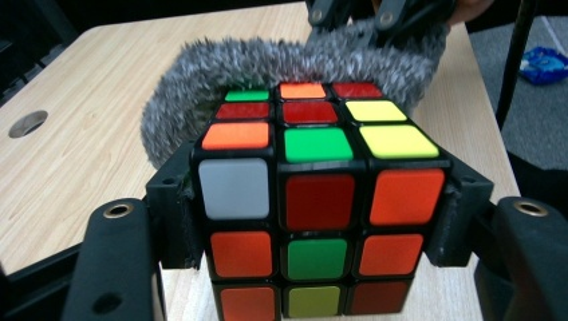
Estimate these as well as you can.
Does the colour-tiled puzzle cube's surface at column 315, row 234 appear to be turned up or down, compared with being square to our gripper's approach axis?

Down.

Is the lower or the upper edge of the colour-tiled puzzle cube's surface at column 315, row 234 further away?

Lower.

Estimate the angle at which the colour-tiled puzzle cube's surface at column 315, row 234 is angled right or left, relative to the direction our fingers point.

Right by 1 degree.

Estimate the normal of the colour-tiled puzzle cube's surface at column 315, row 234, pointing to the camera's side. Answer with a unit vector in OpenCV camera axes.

[0.02, 0.47, -0.88]

